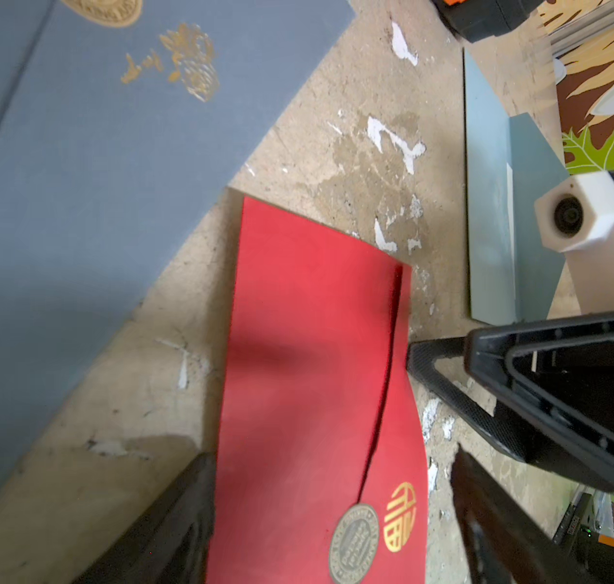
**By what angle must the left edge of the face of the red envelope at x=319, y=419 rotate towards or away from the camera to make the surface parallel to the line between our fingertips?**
Turn it 44 deg away from the camera

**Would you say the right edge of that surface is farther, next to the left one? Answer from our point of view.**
Yes

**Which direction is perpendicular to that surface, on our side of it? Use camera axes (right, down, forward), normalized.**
[0.62, -0.11, -0.78]

